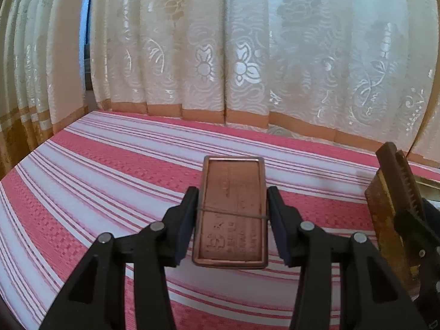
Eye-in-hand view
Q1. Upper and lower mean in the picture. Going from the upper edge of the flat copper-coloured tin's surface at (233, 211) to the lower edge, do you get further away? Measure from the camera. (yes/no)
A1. no

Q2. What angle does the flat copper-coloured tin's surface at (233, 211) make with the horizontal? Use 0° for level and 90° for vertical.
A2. 21 deg

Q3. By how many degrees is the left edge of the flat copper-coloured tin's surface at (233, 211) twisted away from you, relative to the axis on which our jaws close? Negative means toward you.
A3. -1

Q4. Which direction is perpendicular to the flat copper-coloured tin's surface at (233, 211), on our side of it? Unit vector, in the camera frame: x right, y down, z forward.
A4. x=-0.03, y=-0.54, z=-0.84

